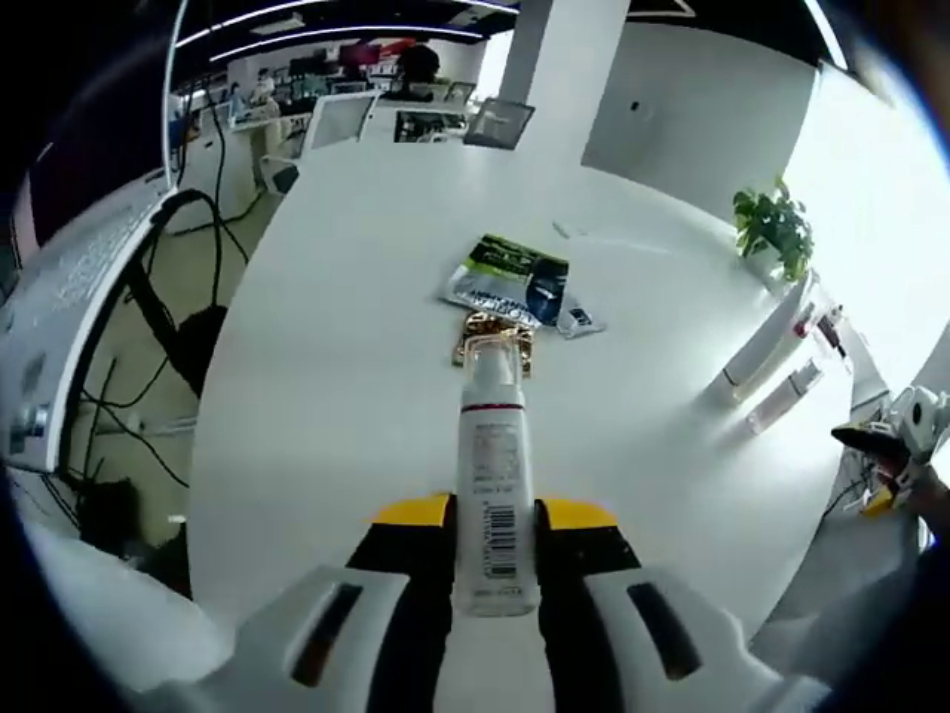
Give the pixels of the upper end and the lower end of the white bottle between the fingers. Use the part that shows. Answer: (490, 335) and (495, 615)
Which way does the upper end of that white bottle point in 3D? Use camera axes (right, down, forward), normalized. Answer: (0.01, -0.79, 0.62)
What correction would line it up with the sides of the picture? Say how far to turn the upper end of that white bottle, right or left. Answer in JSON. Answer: {"turn": "right", "degrees": 1}
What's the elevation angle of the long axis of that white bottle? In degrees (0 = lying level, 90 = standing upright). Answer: 2 deg
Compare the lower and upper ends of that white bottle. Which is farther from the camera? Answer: the upper end
